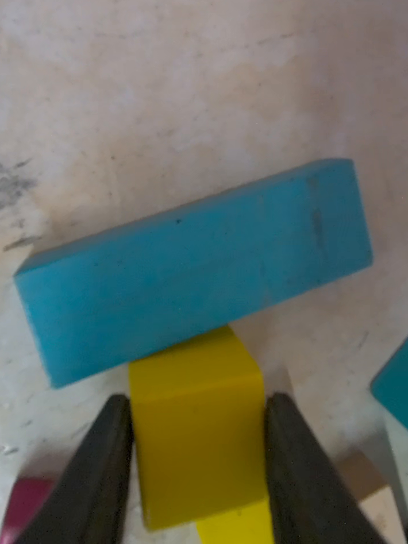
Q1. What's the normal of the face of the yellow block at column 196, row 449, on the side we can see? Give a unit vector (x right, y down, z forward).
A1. (0.18, 0.23, -0.96)

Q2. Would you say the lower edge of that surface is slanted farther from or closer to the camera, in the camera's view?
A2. Farther from the camera

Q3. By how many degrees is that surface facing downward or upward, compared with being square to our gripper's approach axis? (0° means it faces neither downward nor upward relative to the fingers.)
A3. 24° upward

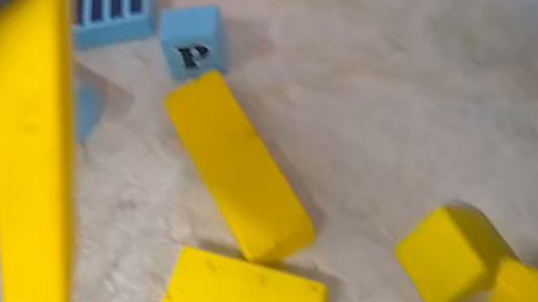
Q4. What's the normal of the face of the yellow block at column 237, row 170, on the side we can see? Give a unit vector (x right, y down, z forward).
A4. (-0.12, -0.53, -0.84)

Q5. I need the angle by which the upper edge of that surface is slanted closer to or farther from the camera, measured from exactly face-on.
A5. 31° farther from the camera

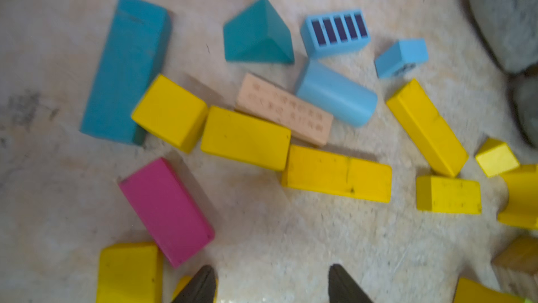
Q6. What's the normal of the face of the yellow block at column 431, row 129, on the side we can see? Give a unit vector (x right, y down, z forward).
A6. (0.21, -0.16, -0.97)

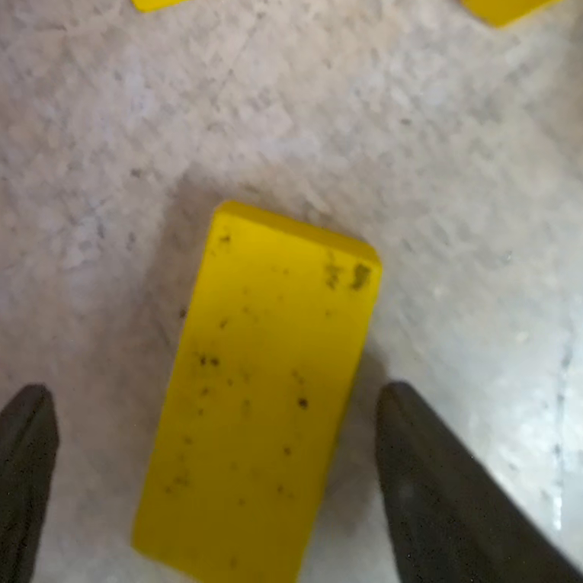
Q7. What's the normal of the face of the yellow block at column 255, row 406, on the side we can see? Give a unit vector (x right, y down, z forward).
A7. (-0.05, 0.32, -0.95)

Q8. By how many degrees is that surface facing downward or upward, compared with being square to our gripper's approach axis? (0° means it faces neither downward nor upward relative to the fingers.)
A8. 25° upward

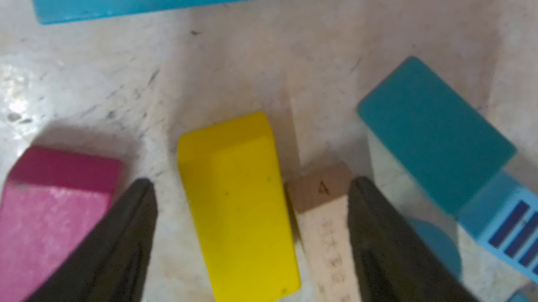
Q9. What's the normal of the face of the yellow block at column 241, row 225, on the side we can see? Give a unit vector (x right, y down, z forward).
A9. (0.23, 0.56, -0.80)

